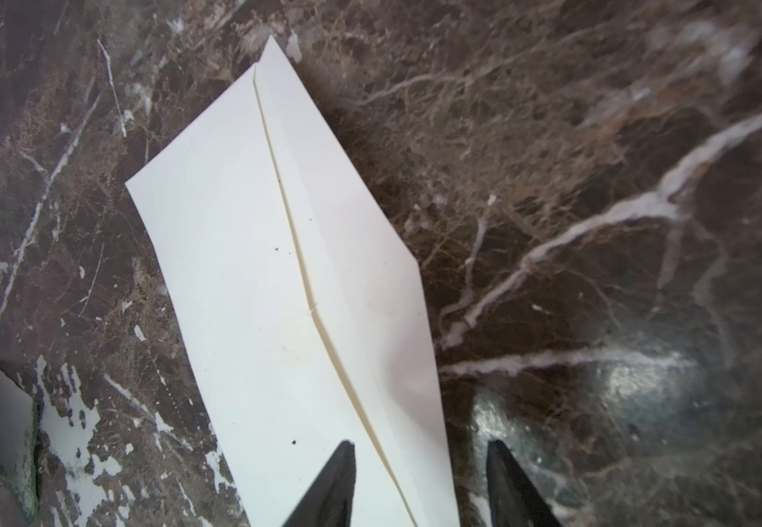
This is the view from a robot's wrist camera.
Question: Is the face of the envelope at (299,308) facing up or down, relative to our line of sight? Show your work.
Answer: Normal (right, down, forward): (-0.45, 0.11, -0.88)
Result: down

